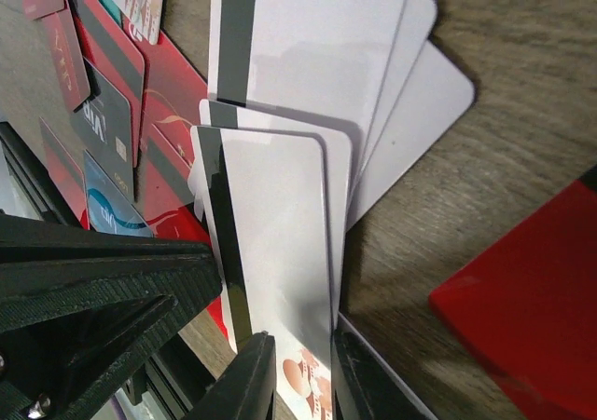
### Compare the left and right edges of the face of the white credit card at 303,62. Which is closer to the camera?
right

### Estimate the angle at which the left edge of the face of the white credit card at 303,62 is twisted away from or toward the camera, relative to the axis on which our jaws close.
43° away

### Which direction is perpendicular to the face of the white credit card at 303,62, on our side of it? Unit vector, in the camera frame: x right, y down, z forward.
[-0.69, 0.23, -0.68]

